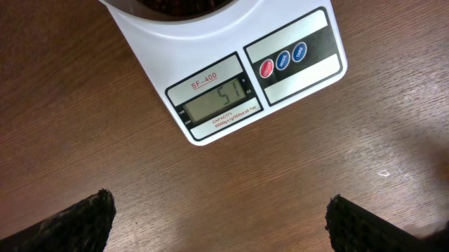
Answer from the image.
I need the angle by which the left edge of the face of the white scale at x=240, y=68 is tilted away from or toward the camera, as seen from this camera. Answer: 6 degrees toward the camera
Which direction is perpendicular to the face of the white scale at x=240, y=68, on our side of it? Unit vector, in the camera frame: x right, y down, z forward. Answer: x=0.03, y=0.37, z=-0.93
